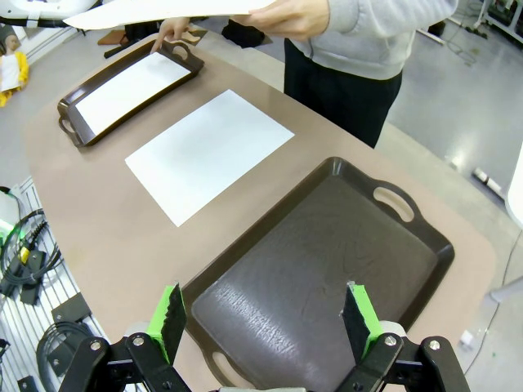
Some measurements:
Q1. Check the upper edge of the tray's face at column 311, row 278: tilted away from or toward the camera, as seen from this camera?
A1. away from the camera

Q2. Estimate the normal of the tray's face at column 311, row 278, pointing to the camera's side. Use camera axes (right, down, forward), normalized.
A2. (-0.06, -0.50, -0.86)

